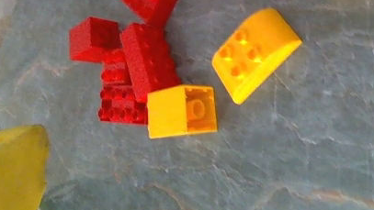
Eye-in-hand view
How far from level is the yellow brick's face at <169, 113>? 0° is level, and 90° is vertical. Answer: 1°
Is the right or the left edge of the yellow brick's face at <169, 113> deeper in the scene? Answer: left
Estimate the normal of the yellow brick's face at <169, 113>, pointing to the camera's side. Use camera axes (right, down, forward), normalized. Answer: x=-0.69, y=-0.01, z=-0.72
